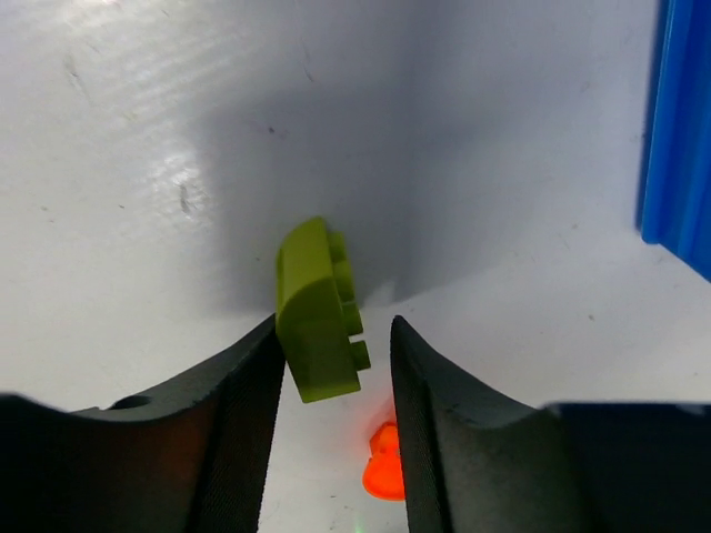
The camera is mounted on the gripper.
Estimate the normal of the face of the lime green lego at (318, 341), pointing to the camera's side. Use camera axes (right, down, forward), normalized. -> x=0.11, y=0.47, z=-0.88
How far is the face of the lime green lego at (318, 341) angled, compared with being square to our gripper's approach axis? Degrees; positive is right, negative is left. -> 7
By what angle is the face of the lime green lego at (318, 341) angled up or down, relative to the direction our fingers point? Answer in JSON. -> {"direction": "up", "degrees": 22}
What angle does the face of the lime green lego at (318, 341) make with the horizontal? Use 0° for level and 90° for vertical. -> 7 degrees
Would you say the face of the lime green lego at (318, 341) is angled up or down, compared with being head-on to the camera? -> down
